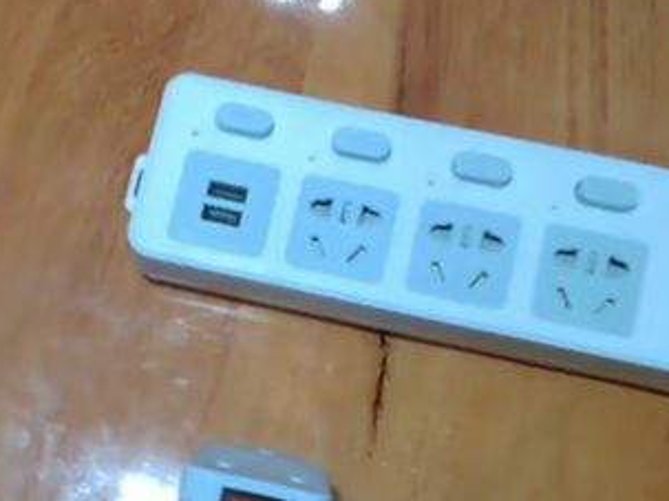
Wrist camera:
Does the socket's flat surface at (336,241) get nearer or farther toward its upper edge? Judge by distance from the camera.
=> Farther.
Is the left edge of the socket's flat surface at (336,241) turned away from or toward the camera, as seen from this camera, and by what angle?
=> Toward the camera by 3°.
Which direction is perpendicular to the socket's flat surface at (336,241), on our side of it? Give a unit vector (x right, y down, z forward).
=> [0.05, -0.30, -0.95]
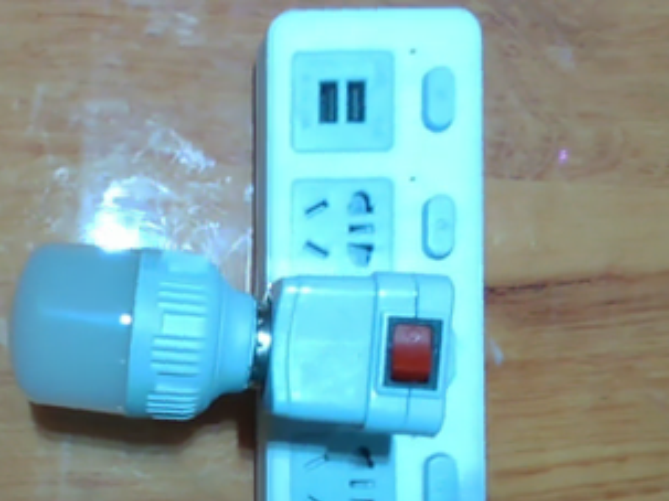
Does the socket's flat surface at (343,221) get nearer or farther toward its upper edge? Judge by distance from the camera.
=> Farther.
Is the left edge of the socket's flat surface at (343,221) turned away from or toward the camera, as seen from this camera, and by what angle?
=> Toward the camera by 9°.
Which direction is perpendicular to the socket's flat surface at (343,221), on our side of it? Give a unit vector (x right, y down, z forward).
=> [0.15, -0.16, -0.98]
